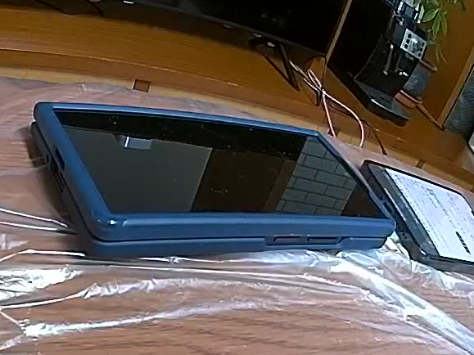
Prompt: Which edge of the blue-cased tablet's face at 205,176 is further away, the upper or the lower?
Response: The upper edge.

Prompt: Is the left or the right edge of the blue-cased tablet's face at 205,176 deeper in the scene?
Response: The right edge.

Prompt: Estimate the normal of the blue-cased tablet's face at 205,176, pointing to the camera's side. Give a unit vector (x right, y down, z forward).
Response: x=0.44, y=-0.76, z=-0.49

